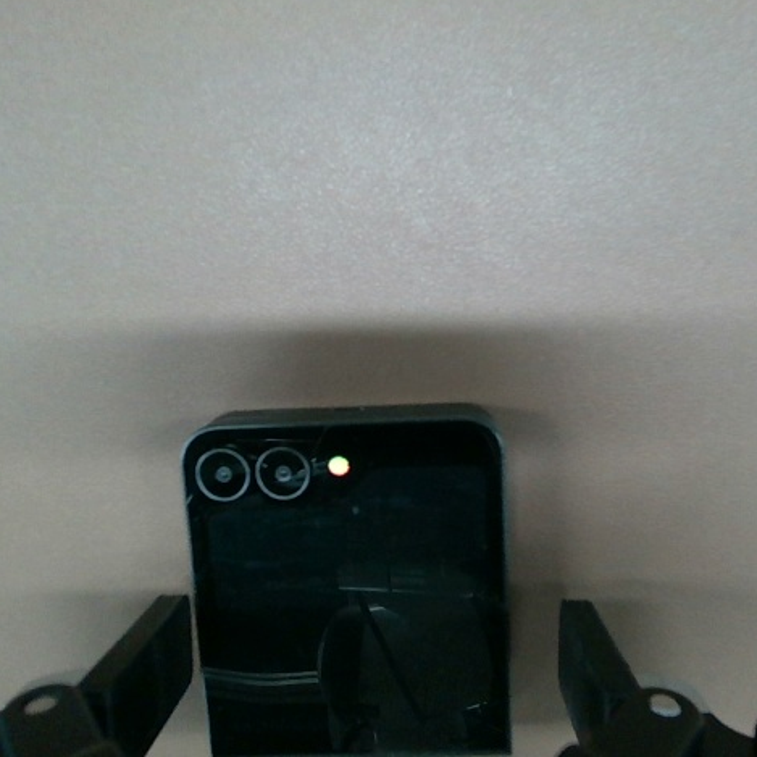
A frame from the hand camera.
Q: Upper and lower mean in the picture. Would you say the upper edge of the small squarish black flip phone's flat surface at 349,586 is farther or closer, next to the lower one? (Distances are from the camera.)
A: closer
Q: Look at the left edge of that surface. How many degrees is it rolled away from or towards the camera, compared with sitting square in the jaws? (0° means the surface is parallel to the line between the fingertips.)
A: 1° away
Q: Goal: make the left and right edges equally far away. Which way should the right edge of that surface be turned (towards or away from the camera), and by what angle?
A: turn it 7° away from the camera
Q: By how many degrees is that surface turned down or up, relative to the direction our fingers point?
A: 3° down
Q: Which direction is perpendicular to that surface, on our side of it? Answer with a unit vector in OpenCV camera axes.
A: x=-0.08, y=0.13, z=-0.99
